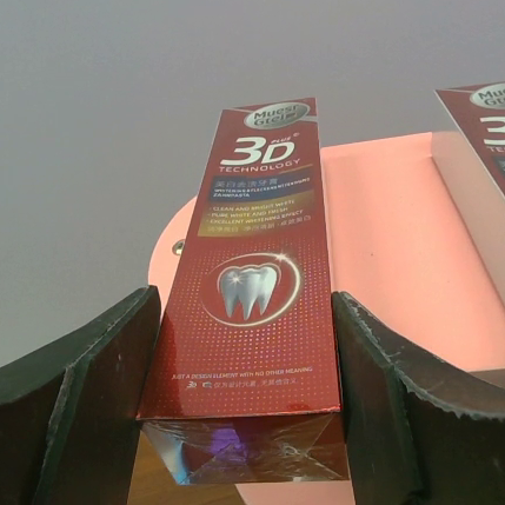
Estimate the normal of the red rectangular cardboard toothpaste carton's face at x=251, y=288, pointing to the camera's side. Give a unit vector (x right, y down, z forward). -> x=-0.18, y=-0.71, z=-0.68
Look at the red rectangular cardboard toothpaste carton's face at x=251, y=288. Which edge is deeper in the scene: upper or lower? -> Upper.
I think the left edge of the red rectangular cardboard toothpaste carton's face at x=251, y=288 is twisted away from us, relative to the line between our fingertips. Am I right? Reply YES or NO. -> YES
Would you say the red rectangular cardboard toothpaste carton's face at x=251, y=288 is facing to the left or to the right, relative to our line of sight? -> Left.
